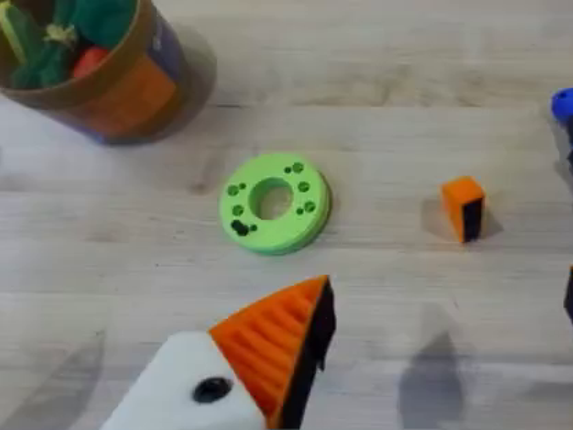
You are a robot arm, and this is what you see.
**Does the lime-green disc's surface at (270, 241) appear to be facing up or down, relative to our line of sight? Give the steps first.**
Normal (right, down, forward): x=-0.34, y=-0.33, z=-0.88
Result: Up

